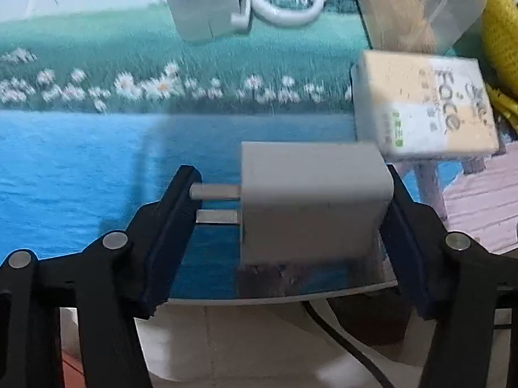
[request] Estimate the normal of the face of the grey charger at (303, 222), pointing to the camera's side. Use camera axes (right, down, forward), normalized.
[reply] (0.02, 0.72, -0.70)
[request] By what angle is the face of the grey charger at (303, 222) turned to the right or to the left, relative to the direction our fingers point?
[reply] Right by 4°
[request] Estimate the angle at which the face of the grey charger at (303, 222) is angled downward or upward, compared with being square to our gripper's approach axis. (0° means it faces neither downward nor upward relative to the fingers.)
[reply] Down by 12°
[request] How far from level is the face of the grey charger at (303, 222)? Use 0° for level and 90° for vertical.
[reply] 57°
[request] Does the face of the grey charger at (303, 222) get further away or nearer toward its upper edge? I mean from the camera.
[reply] Nearer
